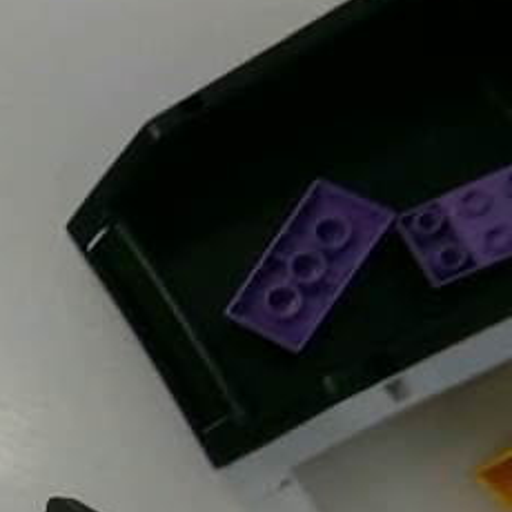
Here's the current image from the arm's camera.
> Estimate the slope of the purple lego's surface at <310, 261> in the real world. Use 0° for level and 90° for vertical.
7°
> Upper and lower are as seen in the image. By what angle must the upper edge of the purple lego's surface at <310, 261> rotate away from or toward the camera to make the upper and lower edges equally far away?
turn it toward the camera by 21°
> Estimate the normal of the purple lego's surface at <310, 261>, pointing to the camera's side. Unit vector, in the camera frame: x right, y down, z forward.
[-0.03, -0.36, -0.93]
